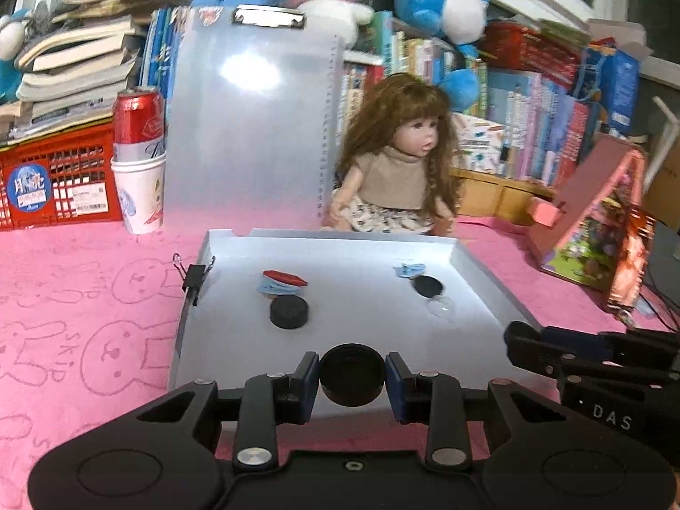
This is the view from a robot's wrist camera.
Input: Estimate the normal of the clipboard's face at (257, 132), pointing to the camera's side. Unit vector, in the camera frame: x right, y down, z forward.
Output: [0.26, 0.19, -0.95]
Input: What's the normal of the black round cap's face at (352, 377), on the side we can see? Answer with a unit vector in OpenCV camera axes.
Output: [-0.06, -0.17, -0.98]
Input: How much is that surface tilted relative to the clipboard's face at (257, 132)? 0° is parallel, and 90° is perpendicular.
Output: 28°
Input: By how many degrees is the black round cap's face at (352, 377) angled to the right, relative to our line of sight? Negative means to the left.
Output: -1
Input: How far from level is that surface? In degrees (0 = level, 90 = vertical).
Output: 51°
